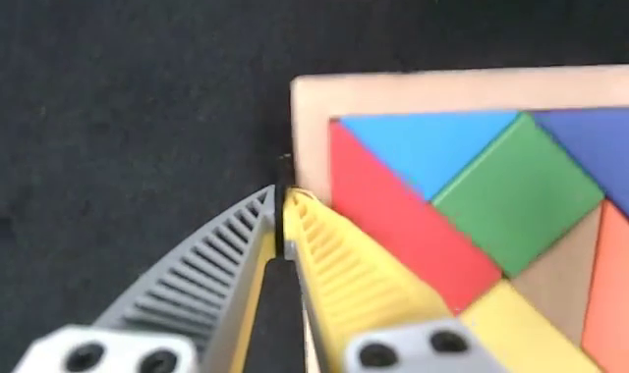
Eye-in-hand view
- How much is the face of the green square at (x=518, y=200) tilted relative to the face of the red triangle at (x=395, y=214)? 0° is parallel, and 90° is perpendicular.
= 3°
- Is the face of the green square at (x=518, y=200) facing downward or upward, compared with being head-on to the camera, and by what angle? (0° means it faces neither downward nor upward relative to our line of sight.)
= down by 25°
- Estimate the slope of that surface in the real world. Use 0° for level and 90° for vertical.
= 1°
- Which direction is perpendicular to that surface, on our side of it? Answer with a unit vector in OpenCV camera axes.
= (0.04, 0.37, -0.93)
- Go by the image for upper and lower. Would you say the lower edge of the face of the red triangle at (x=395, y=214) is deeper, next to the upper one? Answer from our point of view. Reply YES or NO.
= YES
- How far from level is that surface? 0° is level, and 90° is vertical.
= 2°
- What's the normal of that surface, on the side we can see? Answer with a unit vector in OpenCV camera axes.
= (0.02, 0.32, -0.95)
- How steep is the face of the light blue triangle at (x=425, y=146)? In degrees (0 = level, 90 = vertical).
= 2°
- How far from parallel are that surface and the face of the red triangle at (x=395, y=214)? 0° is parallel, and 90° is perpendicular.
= 1°
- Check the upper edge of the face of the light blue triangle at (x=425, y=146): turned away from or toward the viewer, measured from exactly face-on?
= toward
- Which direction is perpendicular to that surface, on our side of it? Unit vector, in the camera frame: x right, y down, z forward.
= (0.02, 0.35, -0.94)
